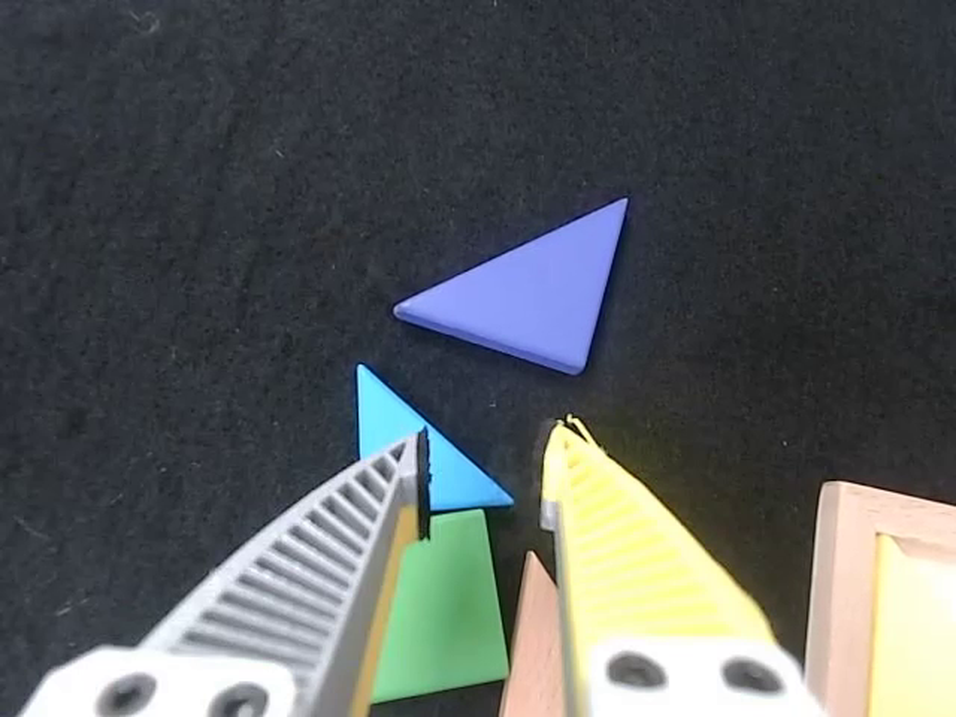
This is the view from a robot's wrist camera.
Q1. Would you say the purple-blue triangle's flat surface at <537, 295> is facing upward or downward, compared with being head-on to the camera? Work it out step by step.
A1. Normal (right, down, forward): [0.09, -0.24, -0.97]
Result: up

